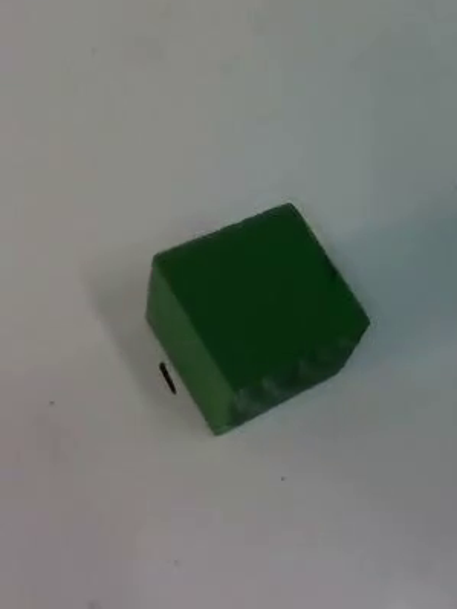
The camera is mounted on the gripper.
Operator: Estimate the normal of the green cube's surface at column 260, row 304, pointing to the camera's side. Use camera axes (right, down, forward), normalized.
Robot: x=0.10, y=-0.42, z=-0.90
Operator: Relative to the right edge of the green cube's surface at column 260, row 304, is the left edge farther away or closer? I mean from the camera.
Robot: Closer
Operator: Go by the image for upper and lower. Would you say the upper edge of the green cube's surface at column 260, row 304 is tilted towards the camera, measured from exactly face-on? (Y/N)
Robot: N
